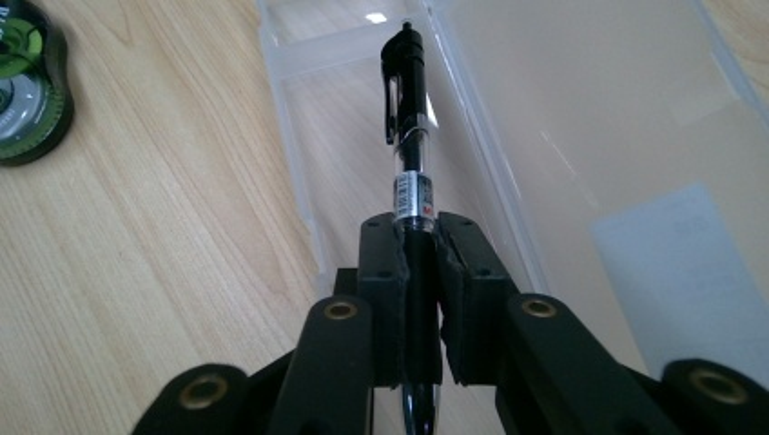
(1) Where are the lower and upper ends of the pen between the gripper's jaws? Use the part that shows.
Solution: (432, 433) and (400, 23)
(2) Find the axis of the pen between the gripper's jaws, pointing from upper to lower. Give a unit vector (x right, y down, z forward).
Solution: (0.05, 0.95, -0.30)
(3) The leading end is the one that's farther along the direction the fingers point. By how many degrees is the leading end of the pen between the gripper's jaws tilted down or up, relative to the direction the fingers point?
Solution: 55 degrees up.
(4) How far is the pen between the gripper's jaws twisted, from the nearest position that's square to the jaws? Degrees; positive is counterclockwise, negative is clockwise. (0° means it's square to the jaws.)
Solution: 4
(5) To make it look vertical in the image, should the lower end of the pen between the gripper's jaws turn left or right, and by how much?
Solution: Turn it 4 degrees left.
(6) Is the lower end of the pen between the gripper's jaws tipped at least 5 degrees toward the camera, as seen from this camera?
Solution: Yes.
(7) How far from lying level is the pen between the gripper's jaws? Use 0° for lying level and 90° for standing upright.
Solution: 3 degrees.
